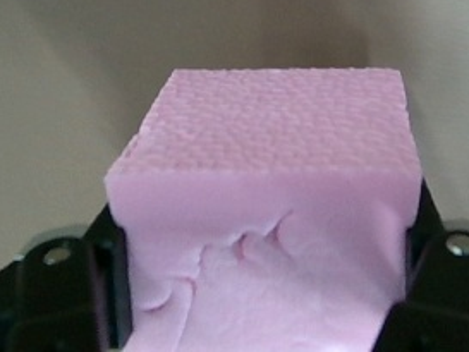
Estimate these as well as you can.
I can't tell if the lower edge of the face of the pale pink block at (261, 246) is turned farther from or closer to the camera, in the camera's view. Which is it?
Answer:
farther from the camera
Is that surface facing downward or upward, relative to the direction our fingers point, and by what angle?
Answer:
2 degrees downward
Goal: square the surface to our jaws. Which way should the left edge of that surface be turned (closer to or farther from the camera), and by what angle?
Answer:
turn it 4 degrees closer to the camera
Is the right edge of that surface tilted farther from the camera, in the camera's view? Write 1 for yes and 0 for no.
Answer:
0
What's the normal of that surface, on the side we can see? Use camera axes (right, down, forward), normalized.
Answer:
x=-0.17, y=0.46, z=-0.87
